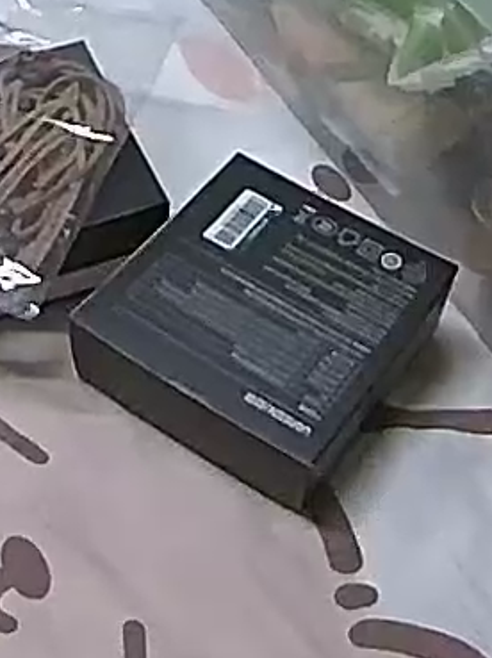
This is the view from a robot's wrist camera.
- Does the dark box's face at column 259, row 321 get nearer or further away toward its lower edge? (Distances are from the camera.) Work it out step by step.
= Normal (right, down, forward): (0.05, -0.51, -0.86)
Result: nearer
